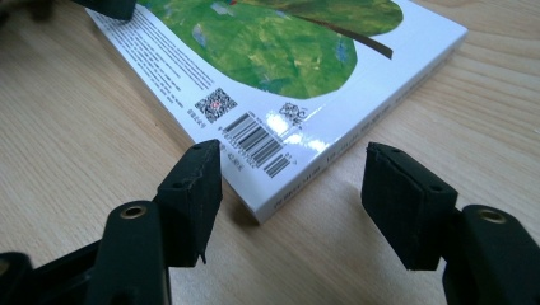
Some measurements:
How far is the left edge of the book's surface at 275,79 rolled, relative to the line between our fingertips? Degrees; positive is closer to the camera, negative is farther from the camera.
-7
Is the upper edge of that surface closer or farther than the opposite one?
Farther
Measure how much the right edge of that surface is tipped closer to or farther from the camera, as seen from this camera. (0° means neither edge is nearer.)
7 degrees closer
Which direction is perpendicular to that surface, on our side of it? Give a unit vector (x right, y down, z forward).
x=-0.11, y=-0.44, z=-0.89
